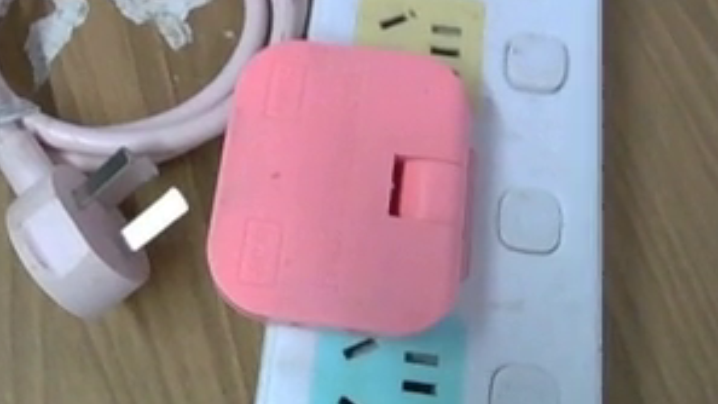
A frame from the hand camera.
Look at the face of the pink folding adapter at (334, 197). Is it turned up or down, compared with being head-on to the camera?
Up.
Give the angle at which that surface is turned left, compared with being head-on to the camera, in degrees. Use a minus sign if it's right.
-3
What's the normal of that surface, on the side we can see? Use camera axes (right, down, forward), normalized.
(0.07, -0.22, -0.97)
